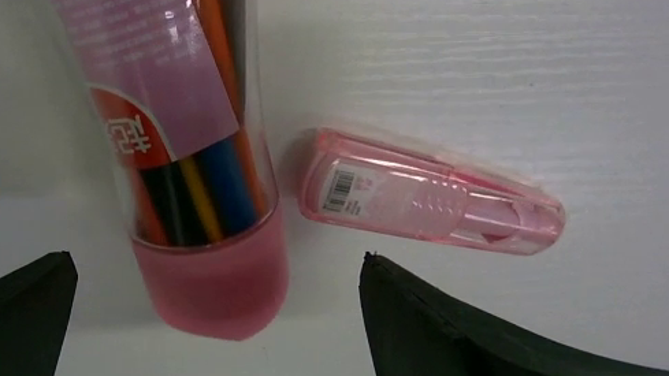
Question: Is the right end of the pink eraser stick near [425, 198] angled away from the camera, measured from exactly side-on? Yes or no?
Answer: Yes

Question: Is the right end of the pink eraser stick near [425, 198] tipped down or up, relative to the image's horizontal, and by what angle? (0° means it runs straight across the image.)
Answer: 14 degrees down

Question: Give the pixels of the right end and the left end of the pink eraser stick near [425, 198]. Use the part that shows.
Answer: [561, 232] and [306, 168]

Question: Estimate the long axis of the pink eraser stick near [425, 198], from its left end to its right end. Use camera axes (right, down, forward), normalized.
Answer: x=0.91, y=0.23, z=0.34

